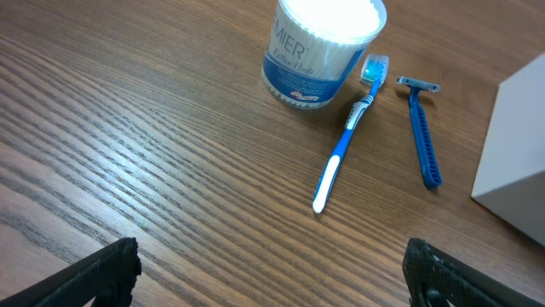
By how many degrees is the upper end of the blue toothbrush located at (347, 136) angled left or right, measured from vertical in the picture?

Right by 25°

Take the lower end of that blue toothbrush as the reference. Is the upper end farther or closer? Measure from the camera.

Farther

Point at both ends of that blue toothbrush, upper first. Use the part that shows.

(384, 55) and (312, 211)

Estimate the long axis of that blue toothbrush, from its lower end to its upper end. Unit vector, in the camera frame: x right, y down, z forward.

(0.46, -0.73, 0.51)

